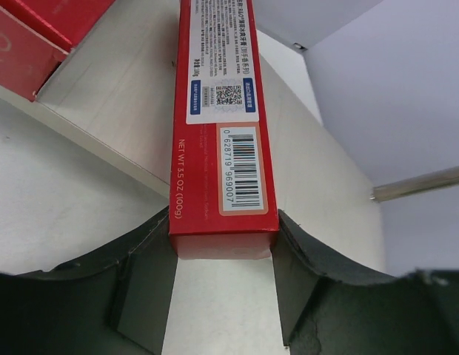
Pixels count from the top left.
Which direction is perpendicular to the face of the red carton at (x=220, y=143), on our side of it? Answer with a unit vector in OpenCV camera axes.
(0.01, -0.44, -0.90)
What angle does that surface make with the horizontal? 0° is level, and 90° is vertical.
43°
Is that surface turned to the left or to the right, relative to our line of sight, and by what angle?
left by 1°
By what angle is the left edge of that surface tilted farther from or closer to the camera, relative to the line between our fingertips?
closer by 2°
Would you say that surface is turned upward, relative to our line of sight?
yes
